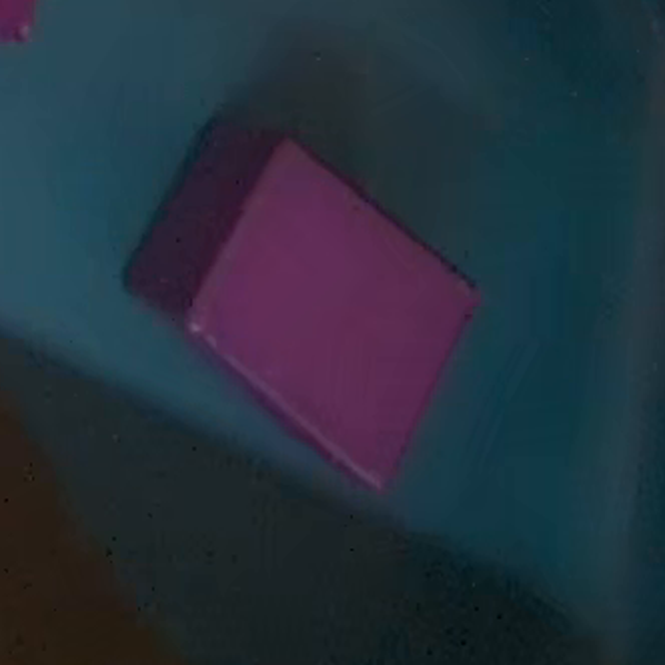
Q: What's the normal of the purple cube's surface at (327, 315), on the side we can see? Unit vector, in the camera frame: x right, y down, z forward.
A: [0.37, 0.14, -0.92]
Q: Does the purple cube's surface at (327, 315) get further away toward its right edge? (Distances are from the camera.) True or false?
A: true
